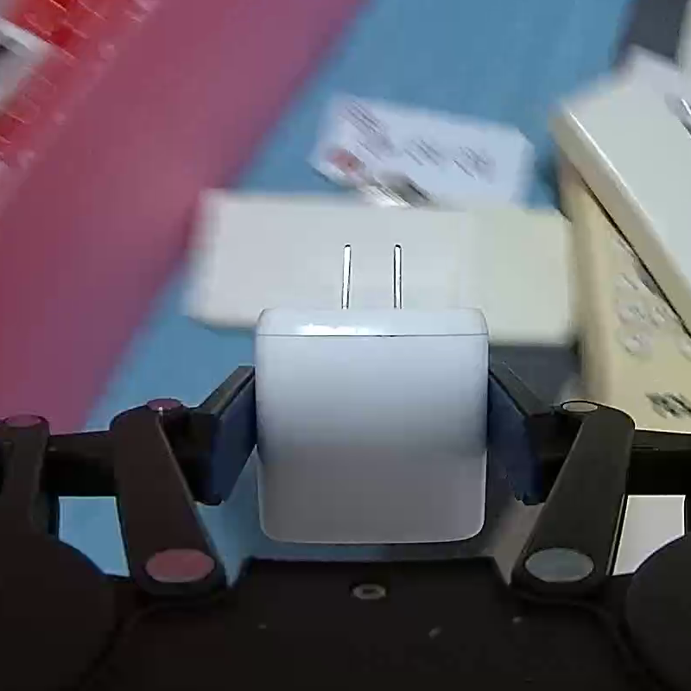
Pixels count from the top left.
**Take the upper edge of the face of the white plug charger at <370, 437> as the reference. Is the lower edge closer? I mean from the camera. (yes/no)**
No.

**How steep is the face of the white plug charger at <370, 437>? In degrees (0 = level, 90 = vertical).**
28 degrees.

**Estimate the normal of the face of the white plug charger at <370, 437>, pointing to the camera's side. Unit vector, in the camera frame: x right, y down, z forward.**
x=-0.02, y=0.16, z=-0.99

